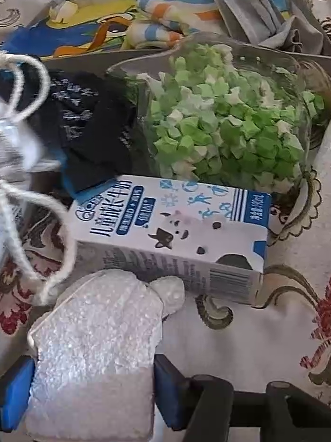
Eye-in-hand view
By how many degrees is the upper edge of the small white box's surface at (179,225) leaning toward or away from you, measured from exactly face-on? 38 deg away
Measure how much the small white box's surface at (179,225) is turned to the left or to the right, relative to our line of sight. 6 deg left
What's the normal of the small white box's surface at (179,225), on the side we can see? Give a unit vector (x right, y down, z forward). [-0.11, -0.62, -0.77]
